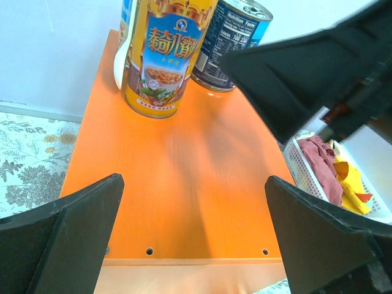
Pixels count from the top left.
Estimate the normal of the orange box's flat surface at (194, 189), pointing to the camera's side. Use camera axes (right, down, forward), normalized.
x=0.33, y=-0.65, z=-0.69

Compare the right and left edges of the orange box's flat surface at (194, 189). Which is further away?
Right

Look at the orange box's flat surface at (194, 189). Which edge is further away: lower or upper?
Upper

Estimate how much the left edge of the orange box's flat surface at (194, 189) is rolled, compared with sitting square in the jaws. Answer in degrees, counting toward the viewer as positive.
19

